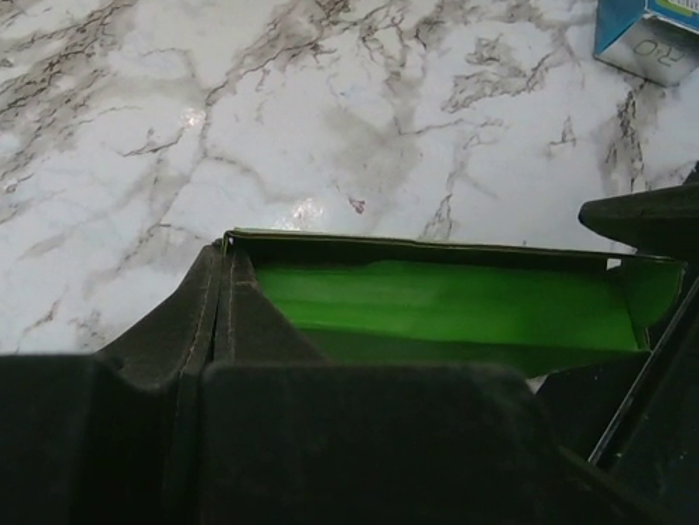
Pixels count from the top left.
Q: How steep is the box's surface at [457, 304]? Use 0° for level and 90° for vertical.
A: 3°.
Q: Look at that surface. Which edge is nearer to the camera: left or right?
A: Left.
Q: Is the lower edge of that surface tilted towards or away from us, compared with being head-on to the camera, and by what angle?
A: Towards by 22°.
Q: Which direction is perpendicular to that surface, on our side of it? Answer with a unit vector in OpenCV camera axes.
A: x=0.28, y=-0.40, z=-0.87
